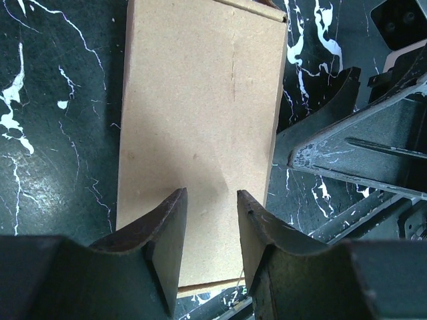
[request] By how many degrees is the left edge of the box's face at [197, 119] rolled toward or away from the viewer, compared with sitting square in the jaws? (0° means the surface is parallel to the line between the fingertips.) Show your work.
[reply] Normal (right, down, forward): (0.37, 0.19, -0.91)
Line between the fingertips: (1.00, 0.01, 0.00)
Result: toward by 22 deg
